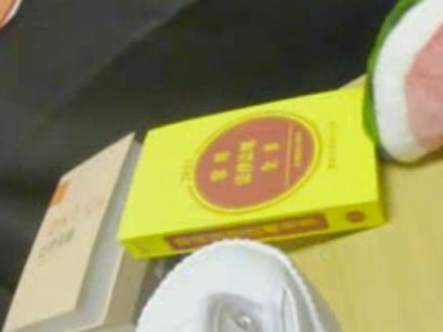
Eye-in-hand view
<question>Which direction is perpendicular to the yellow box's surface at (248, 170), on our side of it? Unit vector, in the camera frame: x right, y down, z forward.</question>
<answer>(-0.38, -0.60, -0.71)</answer>
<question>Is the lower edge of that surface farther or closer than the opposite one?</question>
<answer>Closer.</answer>
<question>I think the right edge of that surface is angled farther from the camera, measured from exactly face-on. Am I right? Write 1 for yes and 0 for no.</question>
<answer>0</answer>
